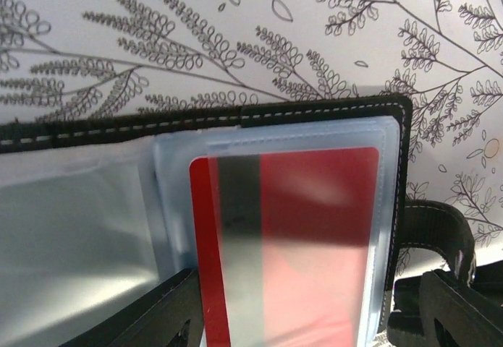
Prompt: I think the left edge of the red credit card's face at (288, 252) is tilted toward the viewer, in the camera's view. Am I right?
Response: yes

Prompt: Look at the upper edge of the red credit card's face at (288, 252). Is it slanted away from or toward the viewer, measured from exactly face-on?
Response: toward the viewer

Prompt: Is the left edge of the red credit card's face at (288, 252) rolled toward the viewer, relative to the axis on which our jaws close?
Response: yes

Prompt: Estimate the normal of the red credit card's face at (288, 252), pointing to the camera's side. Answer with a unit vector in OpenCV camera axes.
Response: (0.21, 0.32, -0.92)

